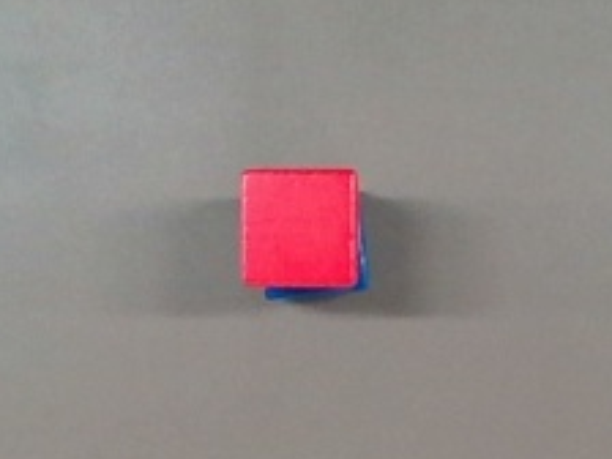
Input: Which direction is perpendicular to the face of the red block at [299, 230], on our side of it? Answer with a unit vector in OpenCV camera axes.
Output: x=-0.14, y=0.02, z=-0.99
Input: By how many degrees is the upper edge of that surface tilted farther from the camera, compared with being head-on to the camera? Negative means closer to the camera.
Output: -1
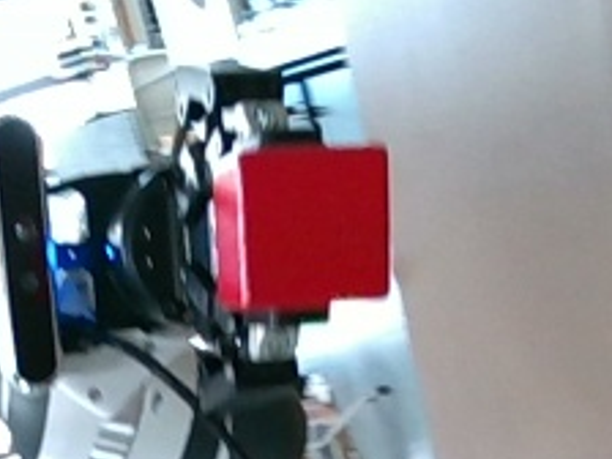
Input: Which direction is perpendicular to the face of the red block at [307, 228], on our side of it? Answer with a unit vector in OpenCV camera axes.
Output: x=0.23, y=0.08, z=-0.97
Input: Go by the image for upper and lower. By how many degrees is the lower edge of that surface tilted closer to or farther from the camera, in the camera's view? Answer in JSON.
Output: {"direction": "farther", "degrees": 5}
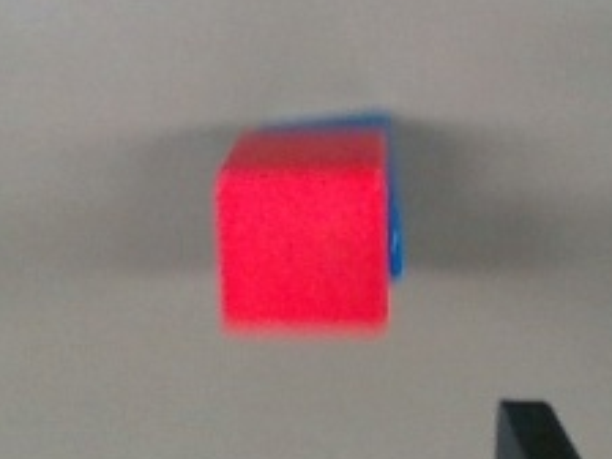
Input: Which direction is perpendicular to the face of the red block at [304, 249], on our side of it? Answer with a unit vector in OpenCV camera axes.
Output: x=-0.09, y=0.28, z=-0.96
